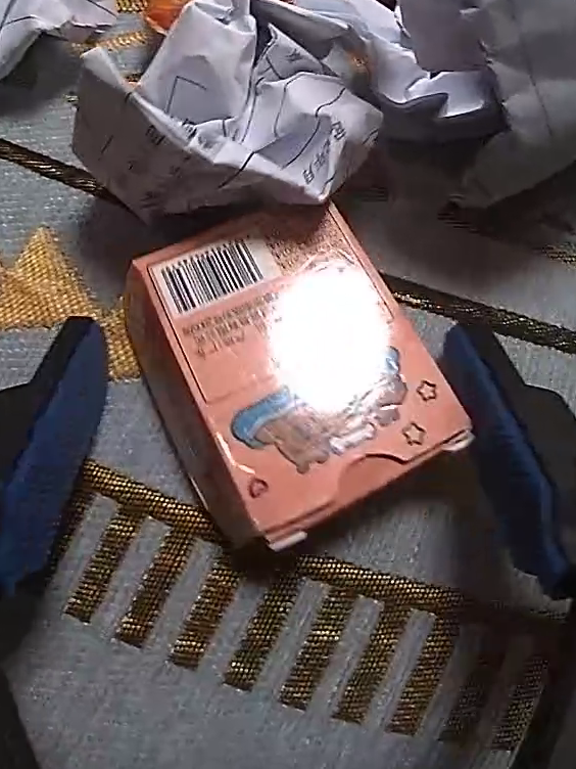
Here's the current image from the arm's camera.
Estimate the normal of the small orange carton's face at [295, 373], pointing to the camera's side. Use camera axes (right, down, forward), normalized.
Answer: (0.11, -0.25, -0.96)
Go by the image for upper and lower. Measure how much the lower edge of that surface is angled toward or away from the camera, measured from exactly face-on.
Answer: 15° toward
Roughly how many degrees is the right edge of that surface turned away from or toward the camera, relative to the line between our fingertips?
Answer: 4° away
